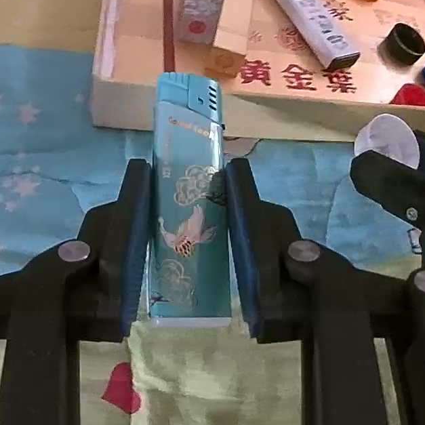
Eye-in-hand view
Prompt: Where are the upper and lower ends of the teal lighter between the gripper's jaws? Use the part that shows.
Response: (188,72) and (187,326)

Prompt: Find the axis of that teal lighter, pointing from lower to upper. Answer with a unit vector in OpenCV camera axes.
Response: (-0.02, -0.96, 0.27)

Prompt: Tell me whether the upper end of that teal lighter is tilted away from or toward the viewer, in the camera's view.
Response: Away from the viewer

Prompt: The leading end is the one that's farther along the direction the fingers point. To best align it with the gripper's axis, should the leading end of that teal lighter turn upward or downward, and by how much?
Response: Turn it 39° downward

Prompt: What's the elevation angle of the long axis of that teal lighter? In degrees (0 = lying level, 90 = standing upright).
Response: 9°

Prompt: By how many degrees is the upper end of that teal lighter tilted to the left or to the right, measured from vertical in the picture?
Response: 0°

